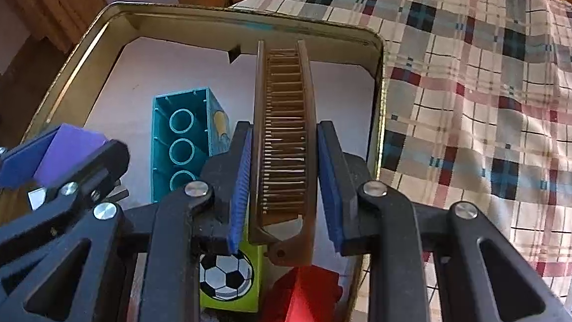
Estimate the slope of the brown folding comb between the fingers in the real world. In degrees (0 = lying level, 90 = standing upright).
0 deg.

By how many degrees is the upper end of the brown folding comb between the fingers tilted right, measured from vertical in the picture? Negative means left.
1

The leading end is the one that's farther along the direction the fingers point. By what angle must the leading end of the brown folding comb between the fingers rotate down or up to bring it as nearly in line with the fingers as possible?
Turn it down by 39 deg.

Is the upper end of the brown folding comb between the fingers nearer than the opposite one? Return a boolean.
False

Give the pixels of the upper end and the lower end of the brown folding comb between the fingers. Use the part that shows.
(285, 40) and (281, 265)

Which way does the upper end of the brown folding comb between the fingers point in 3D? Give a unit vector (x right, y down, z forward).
x=0.01, y=-0.96, z=0.27

